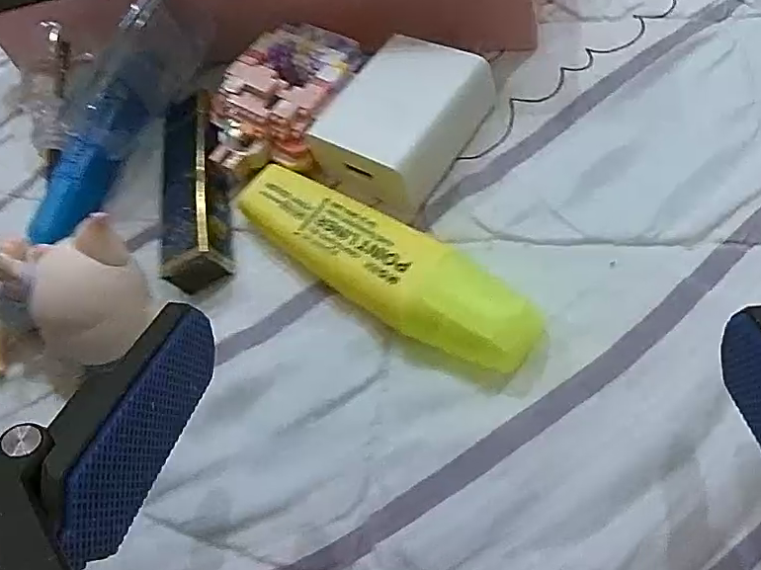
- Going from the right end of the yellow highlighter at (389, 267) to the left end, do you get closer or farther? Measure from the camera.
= Farther.
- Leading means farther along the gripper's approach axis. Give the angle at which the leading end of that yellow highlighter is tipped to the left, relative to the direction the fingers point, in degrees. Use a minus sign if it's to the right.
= 53
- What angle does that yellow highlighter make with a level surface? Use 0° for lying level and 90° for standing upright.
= 3°.
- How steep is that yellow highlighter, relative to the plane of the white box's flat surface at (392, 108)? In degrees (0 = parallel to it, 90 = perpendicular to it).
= 2°.
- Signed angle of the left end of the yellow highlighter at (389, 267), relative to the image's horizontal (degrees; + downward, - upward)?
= -32
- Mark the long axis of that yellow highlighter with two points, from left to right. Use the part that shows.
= (250, 178) and (531, 350)
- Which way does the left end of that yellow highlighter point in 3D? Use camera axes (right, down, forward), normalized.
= x=-0.71, y=-0.46, z=0.53
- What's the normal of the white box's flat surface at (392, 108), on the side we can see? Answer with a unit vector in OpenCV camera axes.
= x=-0.29, y=-0.47, z=-0.84
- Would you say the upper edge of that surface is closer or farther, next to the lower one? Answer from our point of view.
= Farther.
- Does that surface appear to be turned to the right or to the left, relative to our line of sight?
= To the left.
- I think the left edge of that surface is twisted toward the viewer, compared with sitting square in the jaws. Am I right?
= No.
